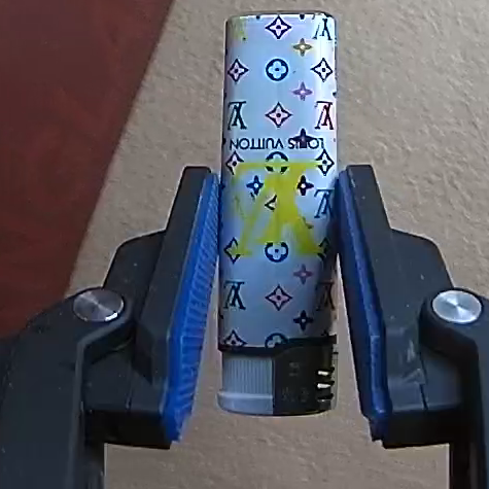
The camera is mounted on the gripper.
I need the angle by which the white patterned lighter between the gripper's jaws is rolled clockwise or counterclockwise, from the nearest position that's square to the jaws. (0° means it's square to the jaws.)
2 degrees CW
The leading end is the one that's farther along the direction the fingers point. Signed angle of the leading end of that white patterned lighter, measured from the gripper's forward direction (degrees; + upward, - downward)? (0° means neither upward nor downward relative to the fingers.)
53
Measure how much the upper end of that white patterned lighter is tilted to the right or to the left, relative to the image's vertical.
1 degree right
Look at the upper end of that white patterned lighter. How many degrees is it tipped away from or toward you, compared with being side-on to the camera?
5 degrees away
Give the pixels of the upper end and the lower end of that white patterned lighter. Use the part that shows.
x=283, y=11 and x=274, y=415
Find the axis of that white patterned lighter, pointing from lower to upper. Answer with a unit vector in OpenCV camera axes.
(0.03, -1.00, 0.04)
